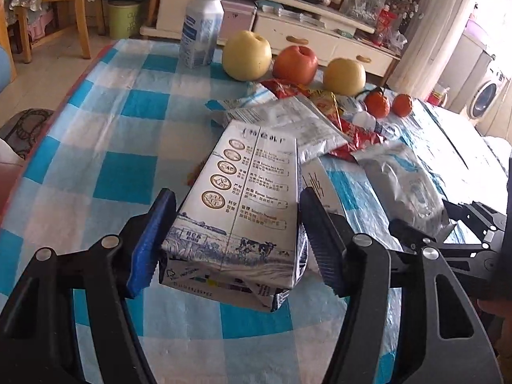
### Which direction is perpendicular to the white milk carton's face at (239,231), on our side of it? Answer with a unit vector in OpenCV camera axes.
x=0.24, y=-0.68, z=-0.69

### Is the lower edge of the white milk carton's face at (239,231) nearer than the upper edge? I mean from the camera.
Yes

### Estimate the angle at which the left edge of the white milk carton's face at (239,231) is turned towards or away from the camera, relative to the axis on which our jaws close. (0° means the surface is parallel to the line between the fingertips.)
Towards by 11 degrees

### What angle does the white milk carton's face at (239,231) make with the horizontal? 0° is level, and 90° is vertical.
10 degrees

